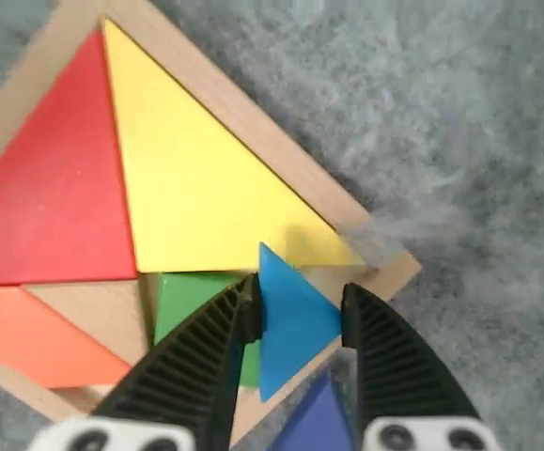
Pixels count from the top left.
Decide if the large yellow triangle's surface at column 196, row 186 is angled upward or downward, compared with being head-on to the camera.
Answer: Down
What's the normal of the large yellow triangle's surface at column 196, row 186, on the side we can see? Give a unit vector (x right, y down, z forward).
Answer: [0.00, 0.25, -0.97]
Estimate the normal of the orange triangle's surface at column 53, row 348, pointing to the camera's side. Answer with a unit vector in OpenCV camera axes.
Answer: [-0.03, 0.28, -0.96]
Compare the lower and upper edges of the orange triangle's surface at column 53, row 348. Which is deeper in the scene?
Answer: Lower
